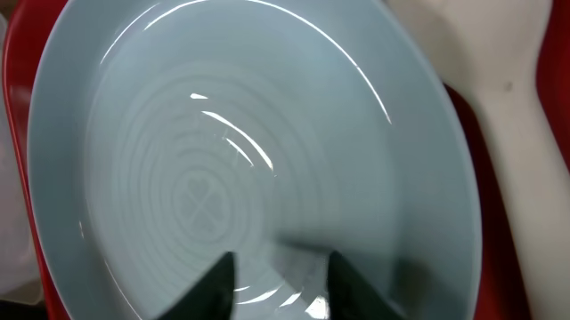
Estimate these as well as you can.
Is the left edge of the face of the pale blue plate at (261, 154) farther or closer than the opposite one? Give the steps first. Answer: Normal (right, down, forward): [-0.40, 0.11, -0.91]
Result: Farther
